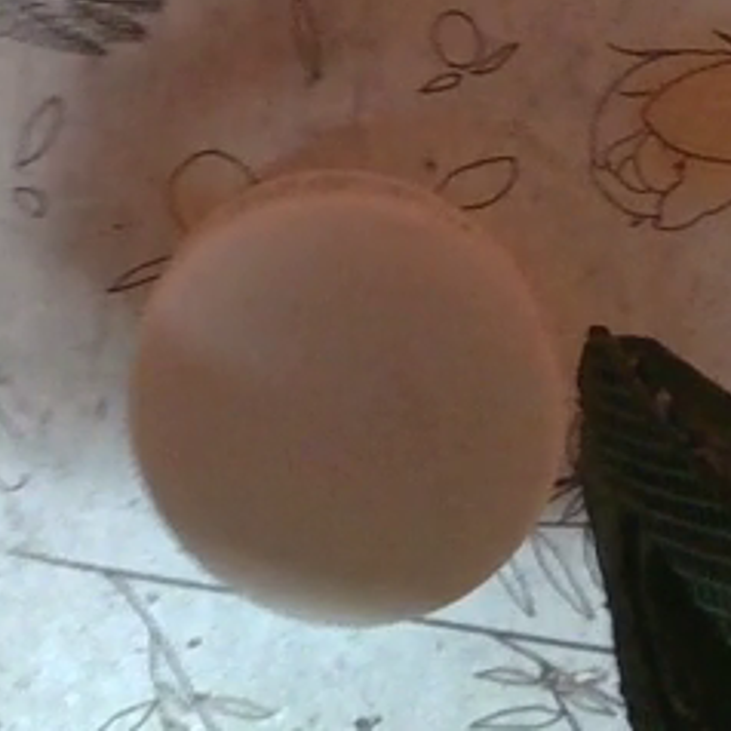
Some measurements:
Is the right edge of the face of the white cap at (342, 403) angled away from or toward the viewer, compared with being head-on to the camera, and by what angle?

2° toward

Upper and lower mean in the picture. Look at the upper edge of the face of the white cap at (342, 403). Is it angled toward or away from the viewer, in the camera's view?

toward

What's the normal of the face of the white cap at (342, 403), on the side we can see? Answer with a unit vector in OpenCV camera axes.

x=-0.01, y=0.27, z=-0.96

